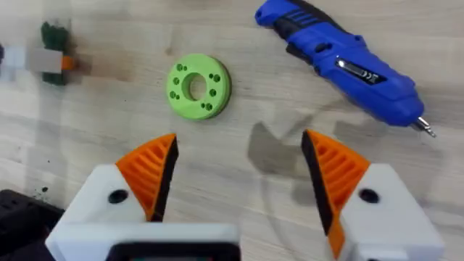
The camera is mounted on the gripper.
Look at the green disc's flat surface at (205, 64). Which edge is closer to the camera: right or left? right
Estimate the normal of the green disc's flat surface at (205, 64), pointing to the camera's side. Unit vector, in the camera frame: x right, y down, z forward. x=-0.34, y=0.06, z=-0.94
